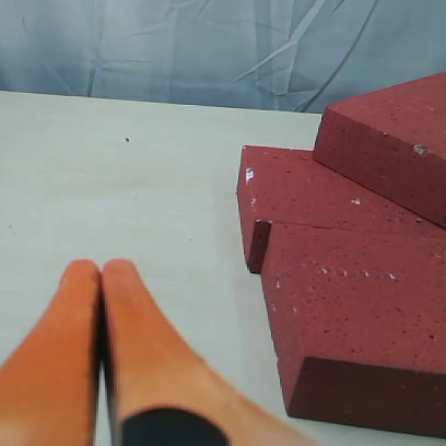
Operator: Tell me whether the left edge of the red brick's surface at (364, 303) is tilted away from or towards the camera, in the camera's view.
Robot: Towards the camera.
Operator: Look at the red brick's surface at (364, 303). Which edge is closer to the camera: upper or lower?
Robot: The lower edge.
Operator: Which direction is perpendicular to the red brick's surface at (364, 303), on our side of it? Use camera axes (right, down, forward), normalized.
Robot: [0.14, -0.82, -0.56]
